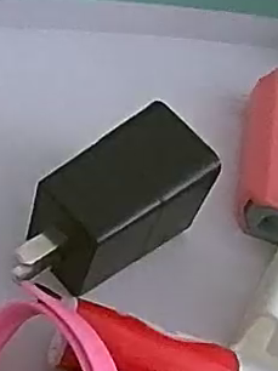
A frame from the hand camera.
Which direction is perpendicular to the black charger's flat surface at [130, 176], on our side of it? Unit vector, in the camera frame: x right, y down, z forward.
(0.22, -0.52, -0.82)
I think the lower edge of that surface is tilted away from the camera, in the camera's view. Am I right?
No.
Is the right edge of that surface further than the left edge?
Yes.
